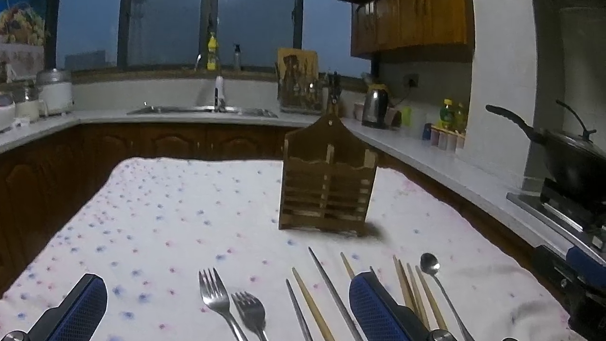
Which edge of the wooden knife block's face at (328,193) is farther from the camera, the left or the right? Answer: Right.
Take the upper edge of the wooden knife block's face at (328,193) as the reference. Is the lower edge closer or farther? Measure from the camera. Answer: Farther.
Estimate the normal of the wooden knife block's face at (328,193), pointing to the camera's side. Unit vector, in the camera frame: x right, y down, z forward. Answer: (0.08, 0.29, -0.95)
